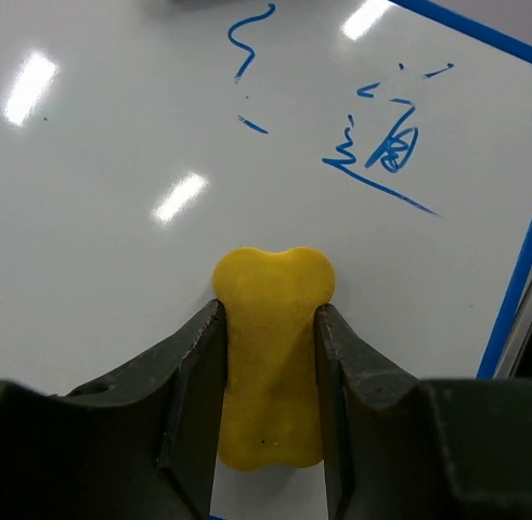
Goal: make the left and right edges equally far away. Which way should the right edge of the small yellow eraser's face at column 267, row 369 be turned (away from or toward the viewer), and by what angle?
0 deg
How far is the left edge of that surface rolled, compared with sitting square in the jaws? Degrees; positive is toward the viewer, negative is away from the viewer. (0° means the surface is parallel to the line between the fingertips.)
3
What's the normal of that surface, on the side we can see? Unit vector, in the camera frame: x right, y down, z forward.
x=-0.01, y=-0.03, z=-1.00
